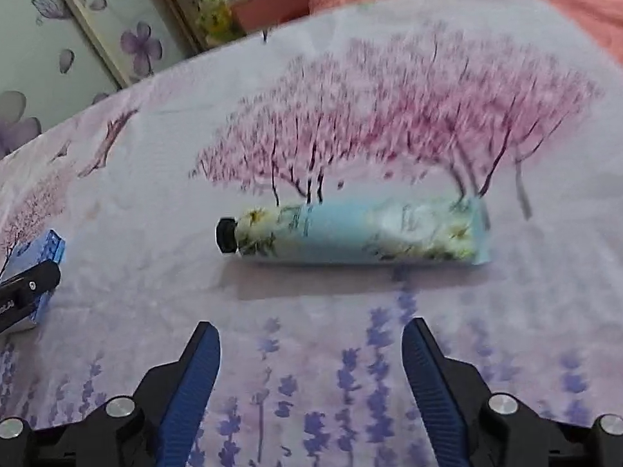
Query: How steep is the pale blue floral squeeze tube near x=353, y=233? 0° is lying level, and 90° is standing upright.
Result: 6°
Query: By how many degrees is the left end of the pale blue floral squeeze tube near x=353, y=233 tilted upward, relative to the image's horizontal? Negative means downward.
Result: 0
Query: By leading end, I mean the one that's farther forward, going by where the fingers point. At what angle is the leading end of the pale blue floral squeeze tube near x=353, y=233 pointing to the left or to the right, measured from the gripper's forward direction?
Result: 75° to the left
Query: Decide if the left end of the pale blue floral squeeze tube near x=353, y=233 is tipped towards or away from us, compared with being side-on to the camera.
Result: away from us
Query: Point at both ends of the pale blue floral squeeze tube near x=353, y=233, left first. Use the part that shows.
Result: x=215, y=233 and x=489, y=233
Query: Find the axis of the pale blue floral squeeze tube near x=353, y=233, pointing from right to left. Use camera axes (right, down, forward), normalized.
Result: x=-0.96, y=0.00, z=0.27
